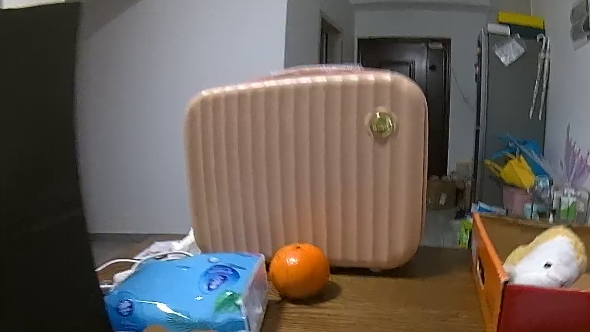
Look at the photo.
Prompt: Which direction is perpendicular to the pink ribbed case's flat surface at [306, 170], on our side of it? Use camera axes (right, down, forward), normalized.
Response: x=-0.33, y=0.11, z=-0.94

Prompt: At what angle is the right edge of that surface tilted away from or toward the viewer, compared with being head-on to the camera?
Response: Toward the viewer by 18 degrees.

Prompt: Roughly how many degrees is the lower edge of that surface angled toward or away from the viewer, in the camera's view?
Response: Away from the viewer by 7 degrees.

